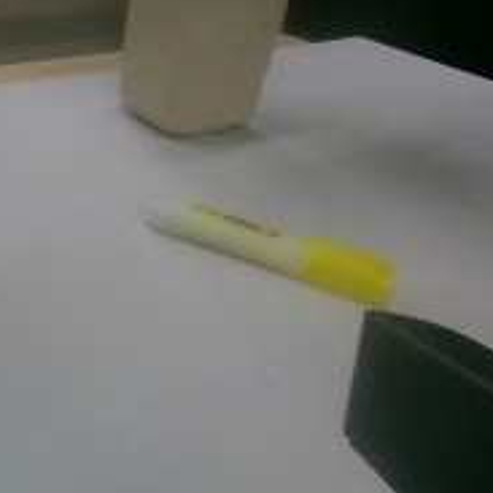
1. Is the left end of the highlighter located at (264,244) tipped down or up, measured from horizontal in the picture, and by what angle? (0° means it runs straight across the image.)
18° up
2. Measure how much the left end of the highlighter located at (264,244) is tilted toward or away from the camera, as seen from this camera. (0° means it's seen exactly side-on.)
3° away from the camera
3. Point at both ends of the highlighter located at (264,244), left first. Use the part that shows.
(149,208) and (393,285)
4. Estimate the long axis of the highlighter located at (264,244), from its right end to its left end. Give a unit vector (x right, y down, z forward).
(-0.94, -0.33, 0.07)
